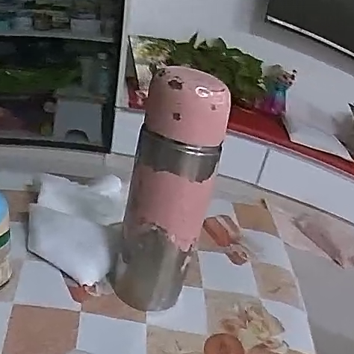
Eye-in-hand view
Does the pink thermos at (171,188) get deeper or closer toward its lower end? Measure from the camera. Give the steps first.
Ends: lower (140,310); upper (195,68)
Axis, upper to lower (right, down, forward): (-0.23, 0.88, 0.42)
Result: Deeper

